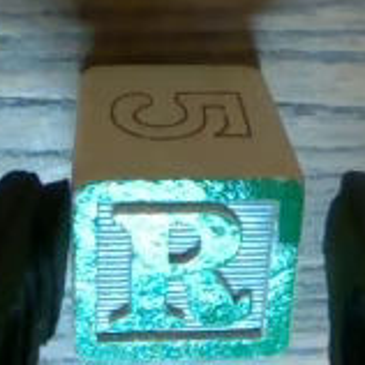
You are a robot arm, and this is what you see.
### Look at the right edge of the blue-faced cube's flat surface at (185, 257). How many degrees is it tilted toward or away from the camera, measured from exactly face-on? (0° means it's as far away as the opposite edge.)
Away by 8 degrees

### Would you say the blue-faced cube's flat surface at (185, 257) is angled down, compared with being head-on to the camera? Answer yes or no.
Yes

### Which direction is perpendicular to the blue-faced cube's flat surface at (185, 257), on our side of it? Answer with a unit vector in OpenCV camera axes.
x=0.11, y=0.49, z=-0.86

